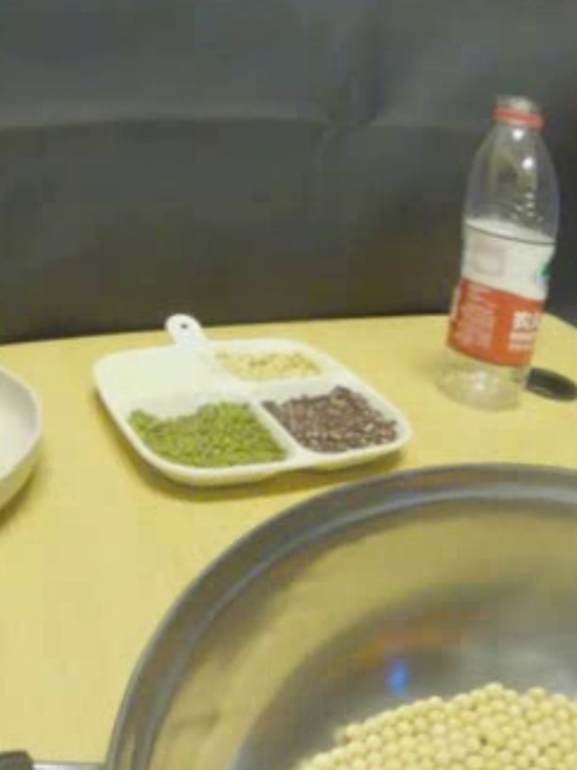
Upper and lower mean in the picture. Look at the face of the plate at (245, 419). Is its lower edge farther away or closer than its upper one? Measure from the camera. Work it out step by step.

Normal (right, down, forward): [0.06, -0.90, -0.43]
Result: closer

